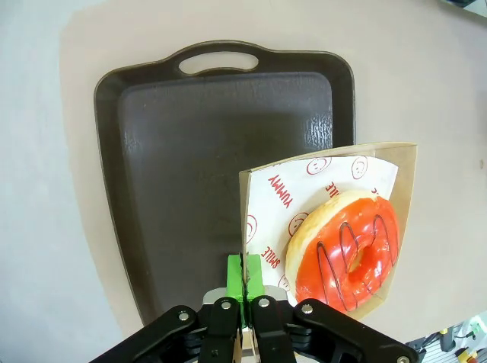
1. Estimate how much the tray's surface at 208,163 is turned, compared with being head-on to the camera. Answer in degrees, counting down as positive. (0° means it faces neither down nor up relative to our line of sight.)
12
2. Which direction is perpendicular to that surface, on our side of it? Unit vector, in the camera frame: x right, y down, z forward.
x=-0.01, y=0.26, z=-0.97
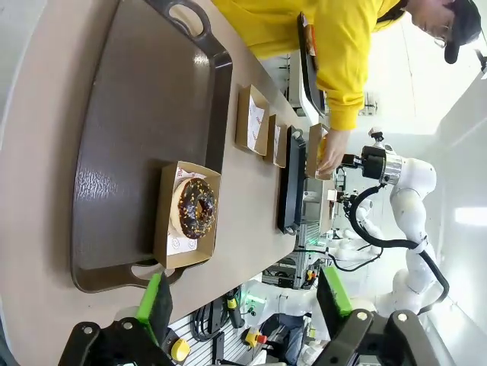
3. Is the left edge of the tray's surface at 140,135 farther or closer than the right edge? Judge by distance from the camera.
closer
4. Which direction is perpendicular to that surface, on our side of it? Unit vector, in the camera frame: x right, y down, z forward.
x=0.91, y=0.05, z=-0.41
